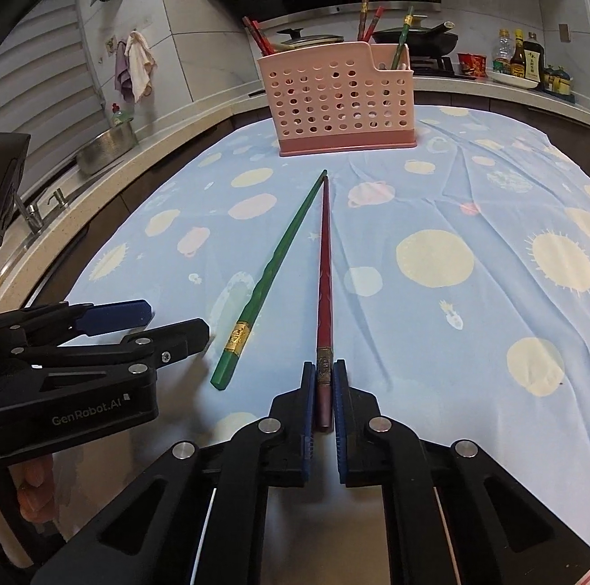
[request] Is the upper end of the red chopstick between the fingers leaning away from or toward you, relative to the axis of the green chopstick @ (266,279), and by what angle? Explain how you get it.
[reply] Ends: upper (326,175); lower (323,432)
Axis, lower to upper (right, down, forward): [0.08, -0.72, 0.69]
Other ends: upper (324,173); lower (216,389)
Other axis, lower to upper: [0.29, -0.74, 0.61]
Result: 5° away
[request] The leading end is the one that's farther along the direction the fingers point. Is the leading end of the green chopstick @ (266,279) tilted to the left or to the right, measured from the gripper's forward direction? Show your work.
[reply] Ends: upper (324,173); lower (216,389)
Axis, lower to upper (right, down, forward): [0.29, -0.74, 0.61]
Fingers: [0.10, -0.22, 0.97]
Result: Right
